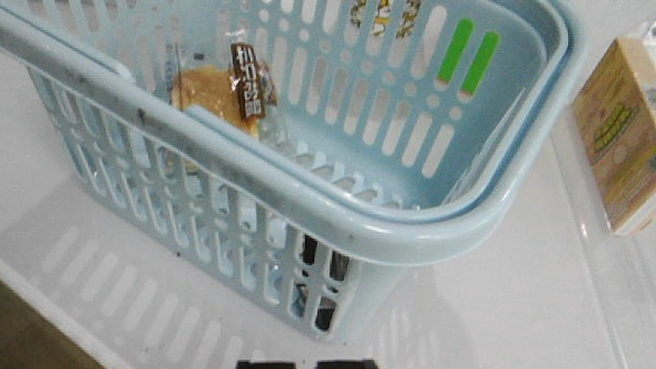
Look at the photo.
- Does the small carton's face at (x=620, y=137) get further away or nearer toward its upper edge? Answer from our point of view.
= further away
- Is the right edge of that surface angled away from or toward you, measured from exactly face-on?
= toward
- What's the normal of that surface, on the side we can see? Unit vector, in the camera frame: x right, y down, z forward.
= (-0.98, -0.11, -0.14)
